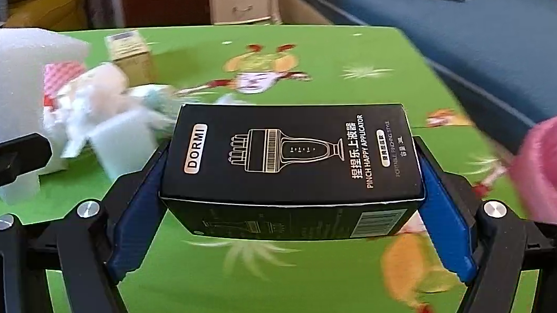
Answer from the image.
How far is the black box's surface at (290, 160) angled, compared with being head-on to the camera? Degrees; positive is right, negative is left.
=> -1
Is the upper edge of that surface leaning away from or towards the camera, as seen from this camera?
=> Away
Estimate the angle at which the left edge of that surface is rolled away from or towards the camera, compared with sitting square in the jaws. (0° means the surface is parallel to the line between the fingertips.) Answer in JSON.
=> {"direction": "away", "degrees": 1}
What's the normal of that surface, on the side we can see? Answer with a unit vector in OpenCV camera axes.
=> x=-0.04, y=-0.47, z=-0.88
